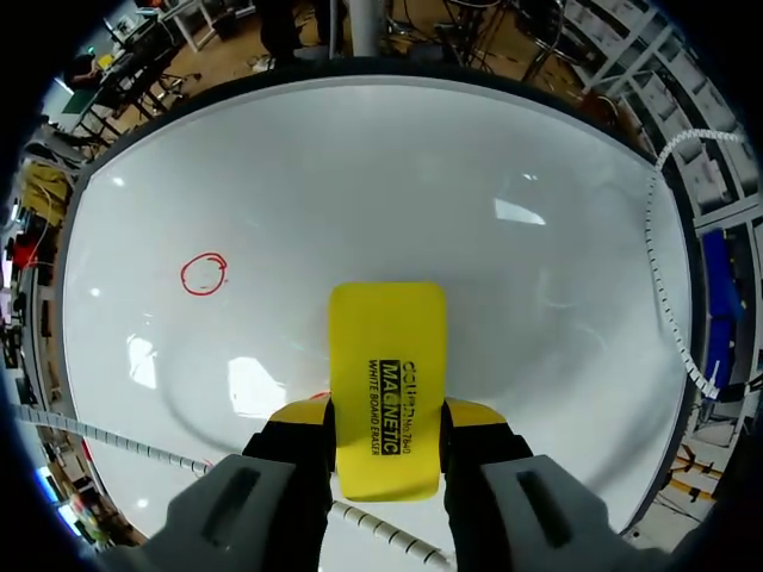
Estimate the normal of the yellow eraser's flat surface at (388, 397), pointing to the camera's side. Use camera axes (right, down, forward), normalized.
(-0.01, -0.12, -0.99)
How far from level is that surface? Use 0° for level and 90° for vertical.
0 degrees
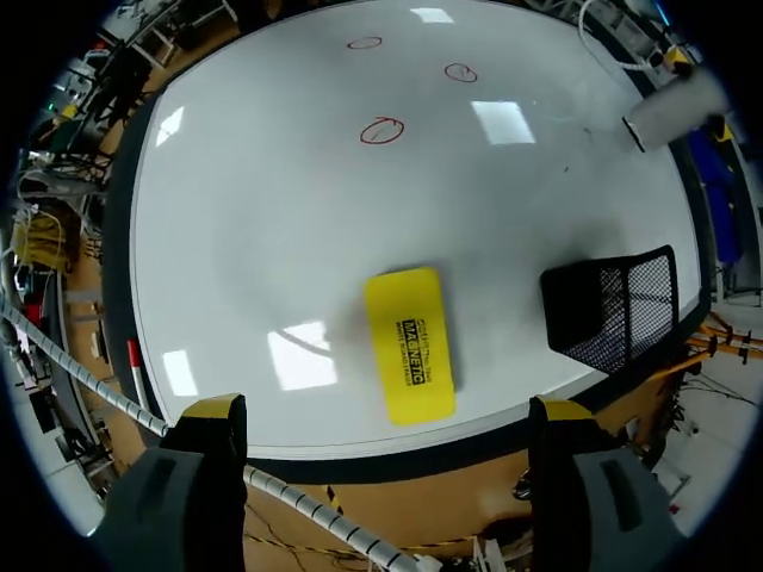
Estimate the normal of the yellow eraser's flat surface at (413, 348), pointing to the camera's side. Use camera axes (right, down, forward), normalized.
(-0.09, 0.00, -1.00)
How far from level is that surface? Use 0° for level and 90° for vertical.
2 degrees
